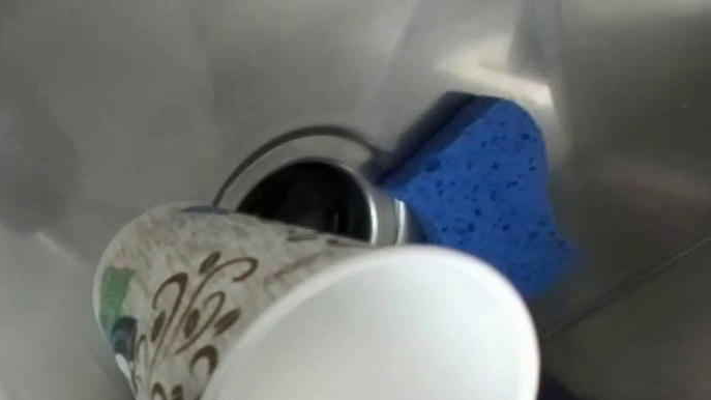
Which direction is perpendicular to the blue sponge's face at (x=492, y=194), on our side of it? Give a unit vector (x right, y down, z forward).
(0.51, 0.22, -0.83)
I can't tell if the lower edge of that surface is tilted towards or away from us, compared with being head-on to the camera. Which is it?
Away.
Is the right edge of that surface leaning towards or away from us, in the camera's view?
Away.
